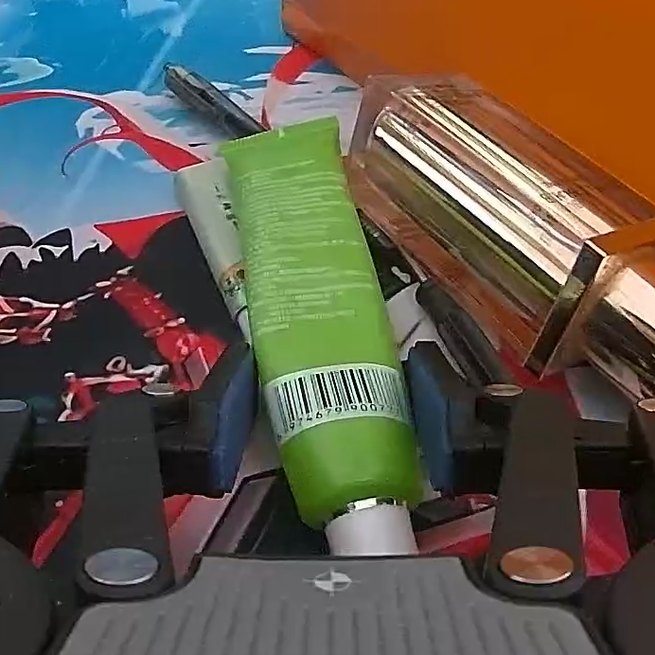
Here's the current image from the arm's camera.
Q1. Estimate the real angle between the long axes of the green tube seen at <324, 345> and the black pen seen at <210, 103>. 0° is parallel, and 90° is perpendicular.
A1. 34°.

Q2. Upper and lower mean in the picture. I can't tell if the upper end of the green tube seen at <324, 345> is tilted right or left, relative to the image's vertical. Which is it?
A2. Left.

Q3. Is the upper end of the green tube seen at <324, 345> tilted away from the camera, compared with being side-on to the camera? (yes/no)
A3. Yes.

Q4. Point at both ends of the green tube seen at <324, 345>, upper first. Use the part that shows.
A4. <278, 126> and <373, 561>

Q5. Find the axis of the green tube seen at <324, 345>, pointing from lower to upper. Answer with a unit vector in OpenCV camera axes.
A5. x=-0.18, y=-0.82, z=0.55

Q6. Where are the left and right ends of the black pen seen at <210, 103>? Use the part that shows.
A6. <164, 68> and <256, 137>

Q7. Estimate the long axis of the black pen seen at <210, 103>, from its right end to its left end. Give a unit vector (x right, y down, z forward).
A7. x=-0.70, y=-0.61, z=0.36

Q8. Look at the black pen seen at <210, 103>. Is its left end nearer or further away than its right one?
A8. Further away.

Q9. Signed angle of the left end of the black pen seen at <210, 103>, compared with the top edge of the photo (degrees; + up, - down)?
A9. 37

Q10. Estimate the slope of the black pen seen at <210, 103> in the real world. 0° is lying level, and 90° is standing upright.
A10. 8°.

